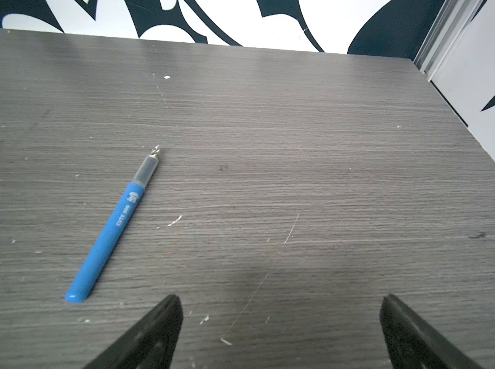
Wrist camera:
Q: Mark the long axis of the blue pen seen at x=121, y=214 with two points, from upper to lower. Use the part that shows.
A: x=159, y=146 and x=73, y=302
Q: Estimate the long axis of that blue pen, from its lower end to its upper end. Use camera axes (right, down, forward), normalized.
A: x=0.15, y=-0.79, z=0.59
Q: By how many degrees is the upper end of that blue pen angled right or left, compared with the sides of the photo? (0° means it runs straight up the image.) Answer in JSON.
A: {"direction": "right", "degrees": 29}
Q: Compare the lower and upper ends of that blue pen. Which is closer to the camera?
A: Lower.
